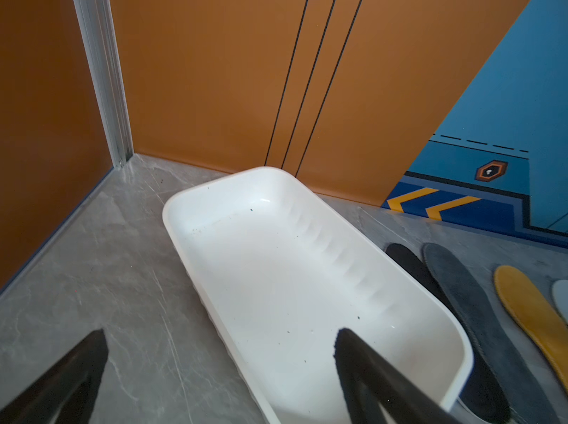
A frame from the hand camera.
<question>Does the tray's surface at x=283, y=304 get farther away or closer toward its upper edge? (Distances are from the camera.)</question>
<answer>farther away</answer>
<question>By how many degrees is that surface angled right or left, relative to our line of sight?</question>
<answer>19 deg right</answer>
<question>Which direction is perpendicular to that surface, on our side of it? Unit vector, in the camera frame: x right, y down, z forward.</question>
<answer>[0.27, -0.72, -0.64]</answer>
